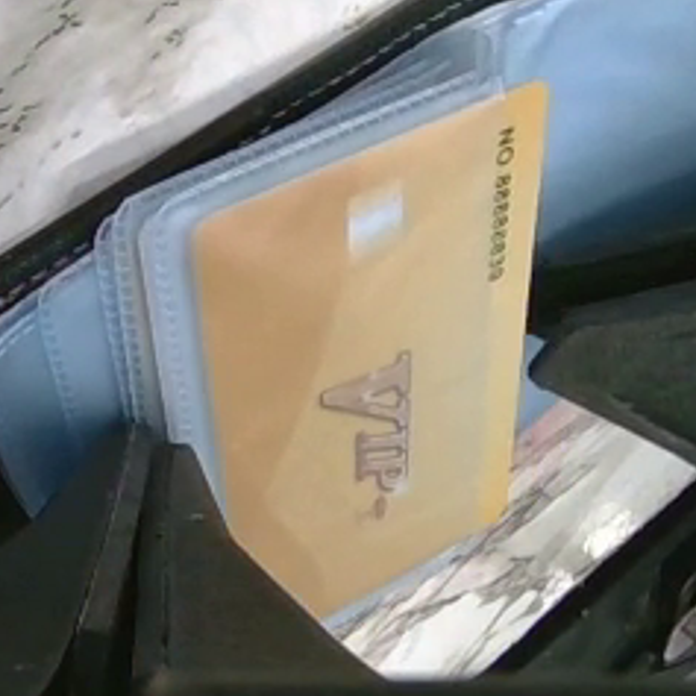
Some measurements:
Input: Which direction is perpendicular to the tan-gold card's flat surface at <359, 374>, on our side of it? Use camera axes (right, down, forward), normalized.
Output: (0.57, 0.53, -0.63)
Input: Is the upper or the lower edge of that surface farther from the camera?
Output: lower
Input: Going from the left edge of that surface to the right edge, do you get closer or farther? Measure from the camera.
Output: farther
